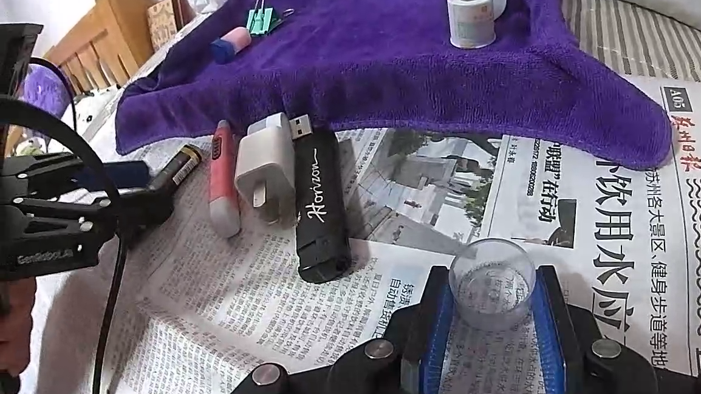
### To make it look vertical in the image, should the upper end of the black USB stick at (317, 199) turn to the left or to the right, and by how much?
turn it 5° right

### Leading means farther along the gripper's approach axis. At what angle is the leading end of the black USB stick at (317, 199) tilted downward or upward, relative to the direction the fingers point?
33° up

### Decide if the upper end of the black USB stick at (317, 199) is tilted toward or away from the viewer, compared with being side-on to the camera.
away

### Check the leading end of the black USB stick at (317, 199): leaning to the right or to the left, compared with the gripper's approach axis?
left

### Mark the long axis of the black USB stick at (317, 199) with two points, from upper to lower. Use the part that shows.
(312, 115) and (328, 282)

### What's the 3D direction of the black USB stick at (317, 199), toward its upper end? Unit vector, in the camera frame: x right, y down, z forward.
x=-0.13, y=-0.71, z=0.69

